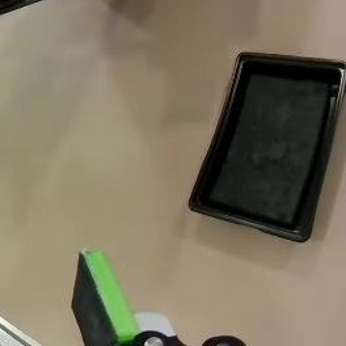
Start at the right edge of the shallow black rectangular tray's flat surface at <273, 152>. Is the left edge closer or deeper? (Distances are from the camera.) Deeper
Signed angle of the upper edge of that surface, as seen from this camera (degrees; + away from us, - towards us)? 26
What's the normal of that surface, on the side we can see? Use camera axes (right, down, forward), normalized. x=-0.37, y=-0.40, z=-0.84
